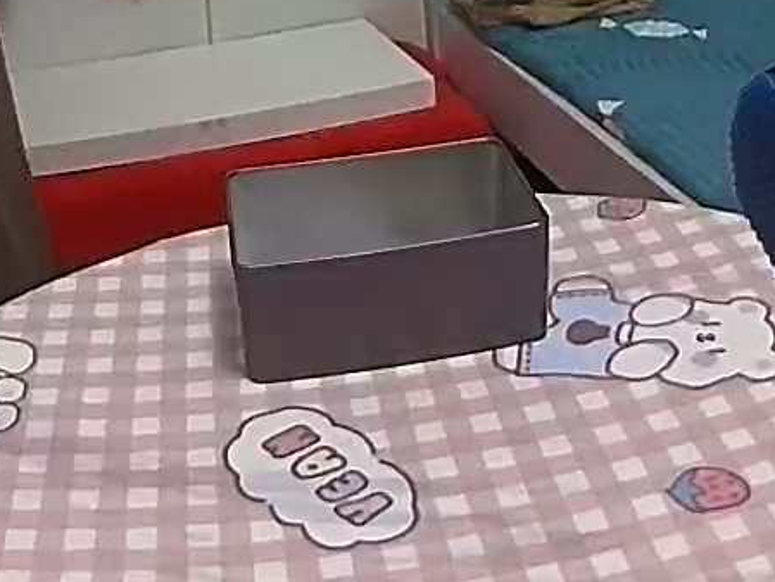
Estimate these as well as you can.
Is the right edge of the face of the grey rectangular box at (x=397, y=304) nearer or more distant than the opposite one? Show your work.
Normal (right, down, forward): x=0.18, y=0.55, z=-0.82
Result: More distant.

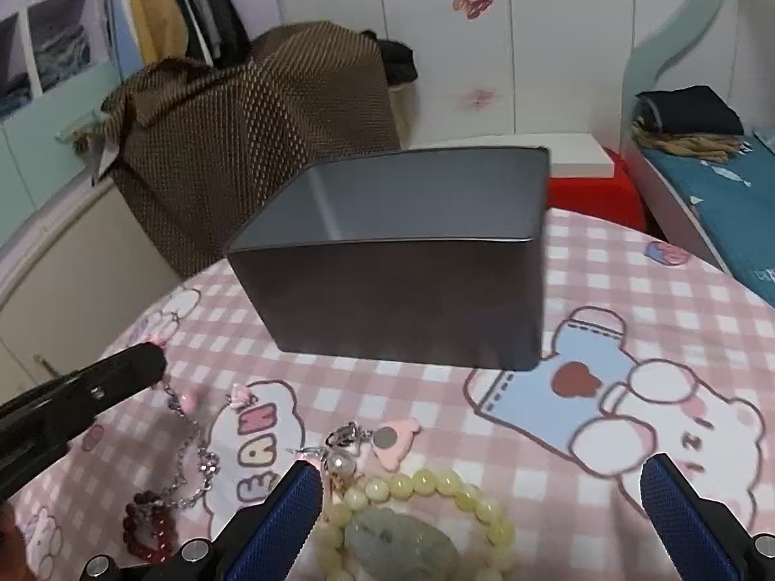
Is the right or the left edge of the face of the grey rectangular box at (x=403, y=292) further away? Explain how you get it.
Normal (right, down, forward): x=-0.32, y=0.65, z=-0.69
Result: Left.

